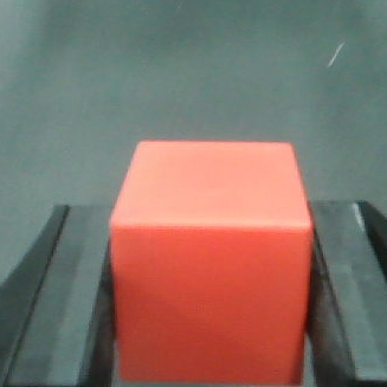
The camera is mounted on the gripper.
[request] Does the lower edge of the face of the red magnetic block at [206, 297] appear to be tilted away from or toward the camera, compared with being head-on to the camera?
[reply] Away
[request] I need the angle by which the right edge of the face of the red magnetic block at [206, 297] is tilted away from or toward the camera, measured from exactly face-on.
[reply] 2° toward
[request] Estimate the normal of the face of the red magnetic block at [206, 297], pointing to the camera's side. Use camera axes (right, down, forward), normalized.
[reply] x=-0.05, y=0.47, z=-0.88
